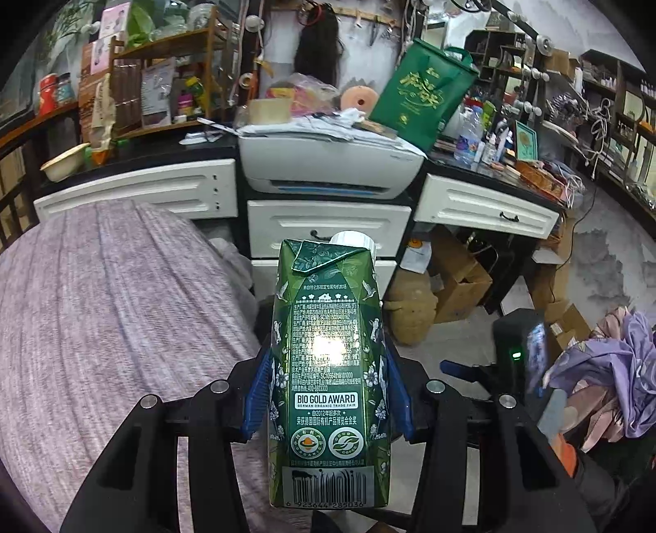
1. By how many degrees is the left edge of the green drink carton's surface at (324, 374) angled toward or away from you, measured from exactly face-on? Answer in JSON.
{"direction": "away", "degrees": 3}
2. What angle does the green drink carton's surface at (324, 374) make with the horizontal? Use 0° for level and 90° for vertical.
19 deg
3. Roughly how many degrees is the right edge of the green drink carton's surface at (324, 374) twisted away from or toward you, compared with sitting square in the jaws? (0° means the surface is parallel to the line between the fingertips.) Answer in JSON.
{"direction": "toward", "degrees": 2}
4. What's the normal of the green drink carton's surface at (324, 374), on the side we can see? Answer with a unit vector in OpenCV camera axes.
[-0.03, -0.52, -0.85]
